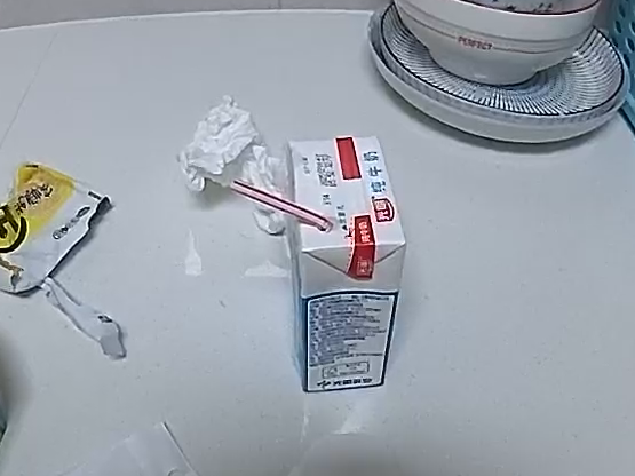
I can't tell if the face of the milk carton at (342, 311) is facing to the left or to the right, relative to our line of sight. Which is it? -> right
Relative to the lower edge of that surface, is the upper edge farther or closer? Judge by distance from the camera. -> closer
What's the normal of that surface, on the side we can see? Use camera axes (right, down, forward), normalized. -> [0.11, 0.74, -0.67]
